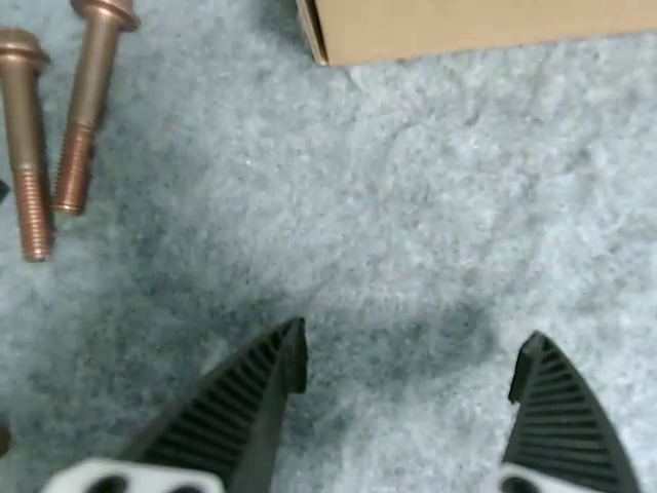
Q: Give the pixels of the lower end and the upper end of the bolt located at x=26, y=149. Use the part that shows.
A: x=37, y=260 and x=16, y=29
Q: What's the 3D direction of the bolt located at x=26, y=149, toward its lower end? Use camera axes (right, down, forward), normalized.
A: [0.15, 0.99, -0.07]
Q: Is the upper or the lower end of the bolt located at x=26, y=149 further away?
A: upper
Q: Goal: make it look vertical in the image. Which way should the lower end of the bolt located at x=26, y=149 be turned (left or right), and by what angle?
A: turn it left by 5 deg
